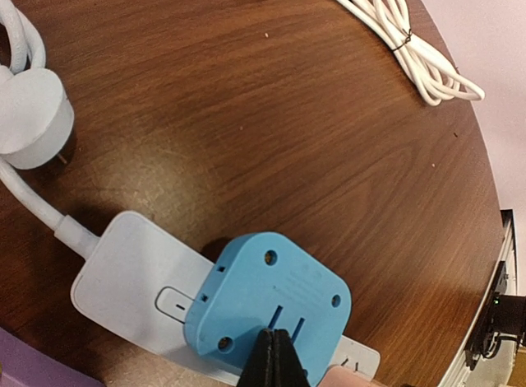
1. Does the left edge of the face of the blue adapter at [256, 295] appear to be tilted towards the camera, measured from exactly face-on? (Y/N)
Y
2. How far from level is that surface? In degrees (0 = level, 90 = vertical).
4°.
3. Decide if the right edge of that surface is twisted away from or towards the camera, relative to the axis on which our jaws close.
Away.
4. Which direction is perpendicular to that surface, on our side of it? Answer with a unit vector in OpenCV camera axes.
x=0.46, y=-0.16, z=-0.87
